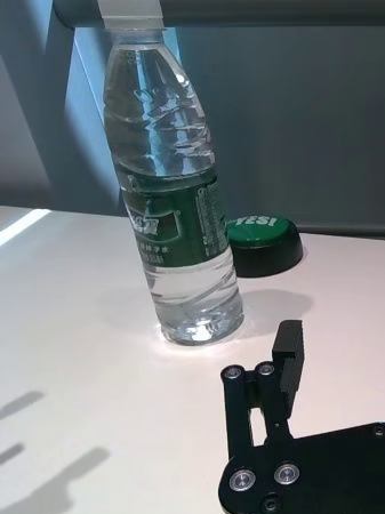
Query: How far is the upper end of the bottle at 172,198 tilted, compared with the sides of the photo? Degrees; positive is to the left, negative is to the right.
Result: 14
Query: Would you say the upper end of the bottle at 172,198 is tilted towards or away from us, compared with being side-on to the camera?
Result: towards
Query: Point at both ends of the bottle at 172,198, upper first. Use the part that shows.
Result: 132,30 and 207,342
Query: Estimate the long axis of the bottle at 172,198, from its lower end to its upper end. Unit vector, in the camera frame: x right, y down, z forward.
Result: [-0.19, -0.90, -0.38]
